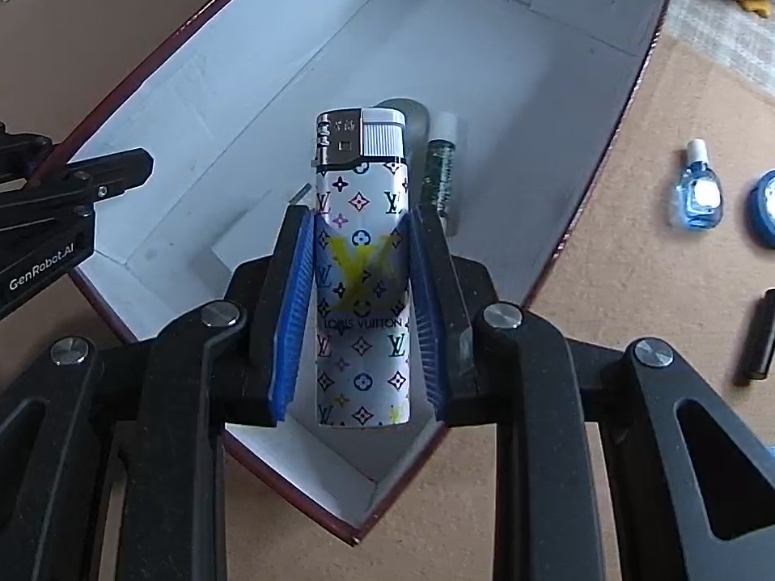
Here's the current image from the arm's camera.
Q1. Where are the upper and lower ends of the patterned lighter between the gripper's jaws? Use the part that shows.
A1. 364,108 and 361,427

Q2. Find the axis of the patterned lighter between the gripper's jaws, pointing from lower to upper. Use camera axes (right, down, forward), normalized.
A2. [0.00, -1.00, -0.09]

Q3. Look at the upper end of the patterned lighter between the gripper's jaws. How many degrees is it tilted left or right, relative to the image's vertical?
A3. Right by 1°.

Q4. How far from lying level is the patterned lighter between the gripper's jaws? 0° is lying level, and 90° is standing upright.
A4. 17°.

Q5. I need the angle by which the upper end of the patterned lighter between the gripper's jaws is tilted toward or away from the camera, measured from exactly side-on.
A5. Toward by 3°.

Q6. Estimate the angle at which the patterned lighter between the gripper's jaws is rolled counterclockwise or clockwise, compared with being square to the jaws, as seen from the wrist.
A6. Clockwise by 1°.

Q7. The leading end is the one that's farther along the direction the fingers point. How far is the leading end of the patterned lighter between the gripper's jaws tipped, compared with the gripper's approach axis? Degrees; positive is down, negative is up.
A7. -58

